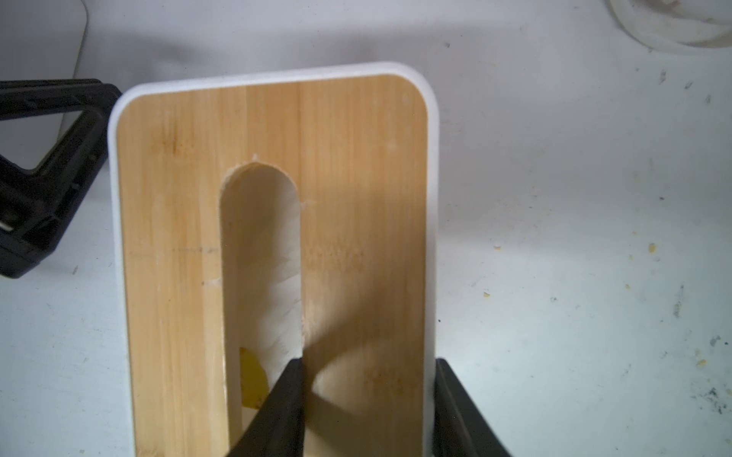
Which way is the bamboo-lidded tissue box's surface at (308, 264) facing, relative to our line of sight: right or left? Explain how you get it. Normal (right, down, forward): [-0.19, 0.05, -0.98]
Result: Left.
